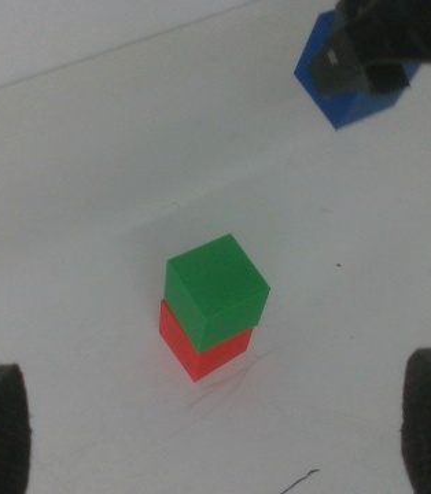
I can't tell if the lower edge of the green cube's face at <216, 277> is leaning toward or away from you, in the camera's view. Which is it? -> Toward.
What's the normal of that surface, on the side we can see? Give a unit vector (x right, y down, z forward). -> [0.10, -0.51, -0.85]
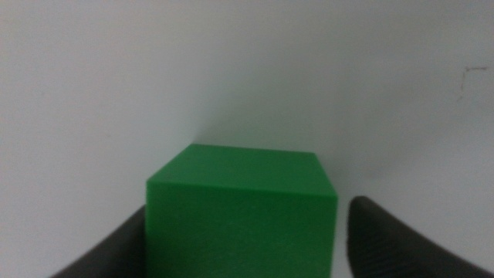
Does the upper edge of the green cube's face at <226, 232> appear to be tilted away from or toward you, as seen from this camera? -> Toward.
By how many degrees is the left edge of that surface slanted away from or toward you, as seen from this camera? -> Away by 7°.
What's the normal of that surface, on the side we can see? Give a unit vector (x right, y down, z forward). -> [-0.05, 0.12, -0.99]
